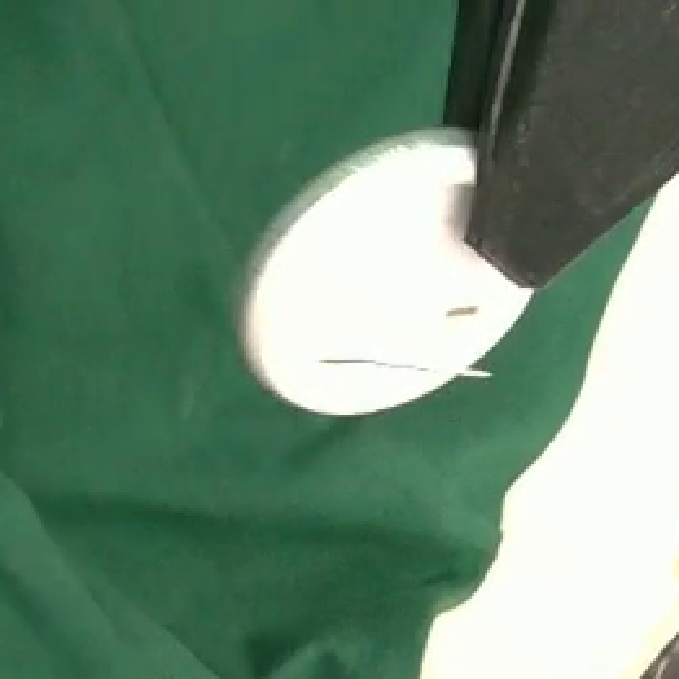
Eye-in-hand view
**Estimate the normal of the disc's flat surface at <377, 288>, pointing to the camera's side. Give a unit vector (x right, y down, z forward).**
(0.33, 0.59, -0.73)

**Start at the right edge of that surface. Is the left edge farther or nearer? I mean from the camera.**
nearer

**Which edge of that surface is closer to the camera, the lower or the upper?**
the upper edge

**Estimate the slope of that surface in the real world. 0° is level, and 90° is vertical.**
36 degrees

